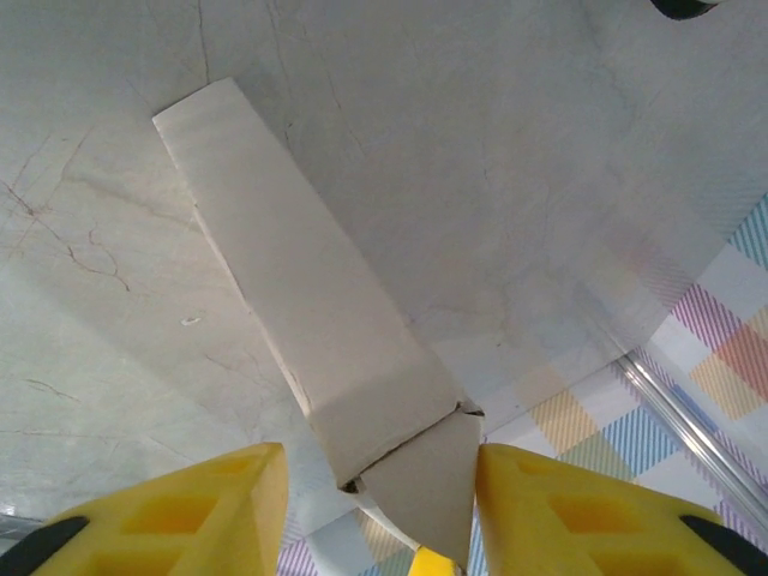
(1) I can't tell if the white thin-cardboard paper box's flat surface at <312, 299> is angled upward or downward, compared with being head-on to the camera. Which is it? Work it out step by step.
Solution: Normal (right, down, forward): (-0.12, -0.52, -0.84)
Result: Up.
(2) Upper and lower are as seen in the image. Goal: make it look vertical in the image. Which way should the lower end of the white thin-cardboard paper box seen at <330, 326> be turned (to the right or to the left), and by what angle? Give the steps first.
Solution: Ends: lower <479, 555>; upper <184, 99>
Result: Turn it 33° left.
